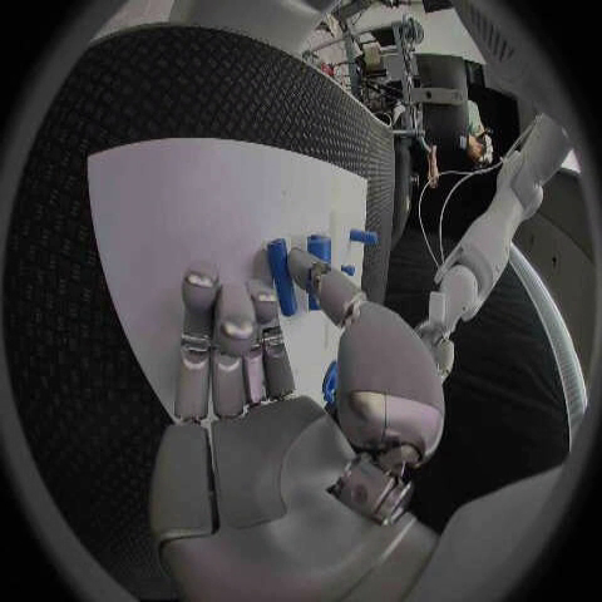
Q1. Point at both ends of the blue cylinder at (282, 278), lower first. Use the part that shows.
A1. (291, 315) and (273, 240)

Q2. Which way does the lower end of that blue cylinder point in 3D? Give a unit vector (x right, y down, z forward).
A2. (0.21, 0.81, 0.55)

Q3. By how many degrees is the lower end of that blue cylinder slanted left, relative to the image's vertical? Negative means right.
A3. -14

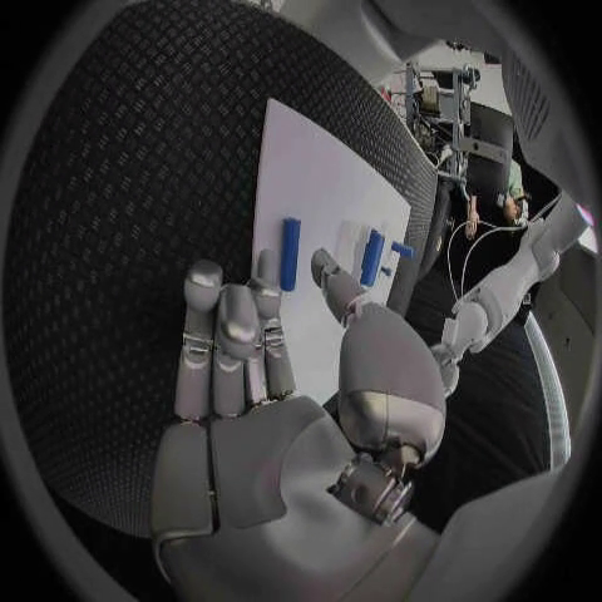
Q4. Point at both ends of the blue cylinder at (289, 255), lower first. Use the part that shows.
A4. (287, 291) and (292, 218)

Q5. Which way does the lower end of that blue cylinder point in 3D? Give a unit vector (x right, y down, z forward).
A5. (-0.11, 0.89, 0.44)

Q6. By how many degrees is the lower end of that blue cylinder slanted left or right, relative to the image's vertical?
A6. 4° left

